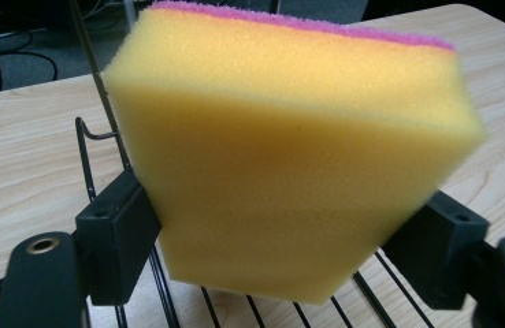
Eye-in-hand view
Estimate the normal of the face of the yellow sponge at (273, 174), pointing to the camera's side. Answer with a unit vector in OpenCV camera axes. (-0.12, 0.75, -0.65)
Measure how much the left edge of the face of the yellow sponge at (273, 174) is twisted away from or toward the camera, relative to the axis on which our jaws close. 9 deg away
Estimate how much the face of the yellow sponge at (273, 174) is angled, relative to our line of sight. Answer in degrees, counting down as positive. 51
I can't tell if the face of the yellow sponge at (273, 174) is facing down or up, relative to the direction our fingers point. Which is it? Down
